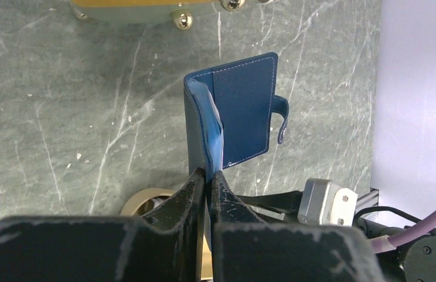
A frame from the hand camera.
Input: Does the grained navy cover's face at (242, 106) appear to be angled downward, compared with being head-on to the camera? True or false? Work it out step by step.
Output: Normal (right, down, forward): [0.46, 0.43, -0.77]
Result: True
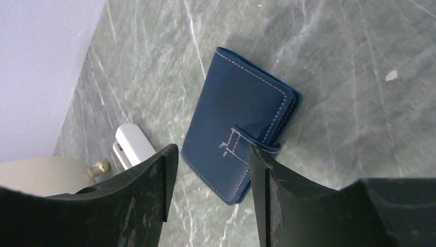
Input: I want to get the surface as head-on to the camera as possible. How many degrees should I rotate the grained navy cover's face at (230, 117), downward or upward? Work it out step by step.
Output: Normal (right, down, forward): [-0.66, 0.13, -0.74]
Result: Turn it 8 degrees upward
